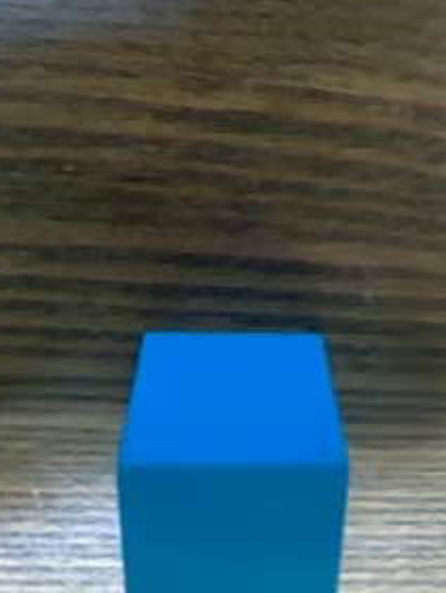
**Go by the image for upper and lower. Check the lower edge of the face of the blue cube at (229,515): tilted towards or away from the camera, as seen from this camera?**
away from the camera

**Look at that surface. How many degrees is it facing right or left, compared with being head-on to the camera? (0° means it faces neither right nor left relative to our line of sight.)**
right by 1°

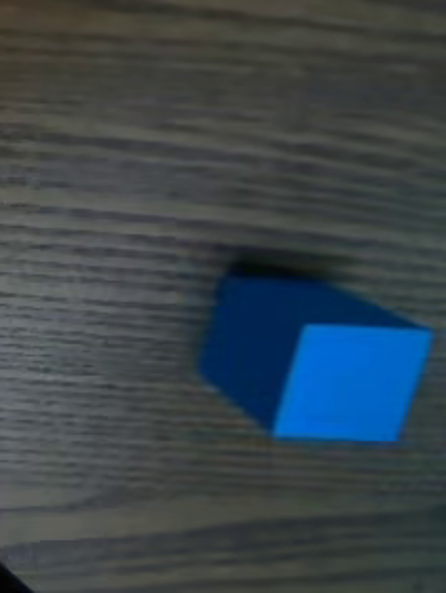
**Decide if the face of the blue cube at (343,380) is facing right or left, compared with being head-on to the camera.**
right

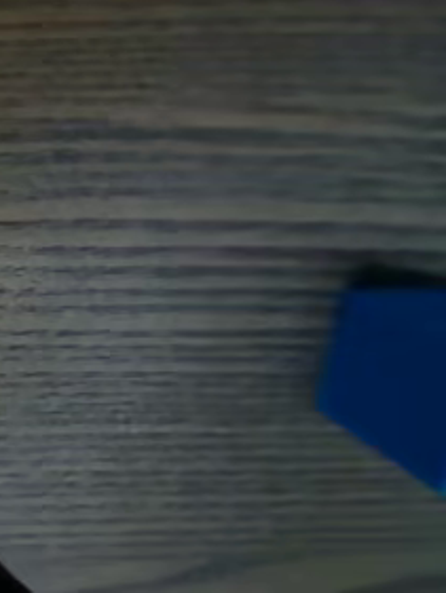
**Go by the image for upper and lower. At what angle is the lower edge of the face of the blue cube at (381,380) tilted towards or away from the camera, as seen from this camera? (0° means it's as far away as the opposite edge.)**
away from the camera by 3°

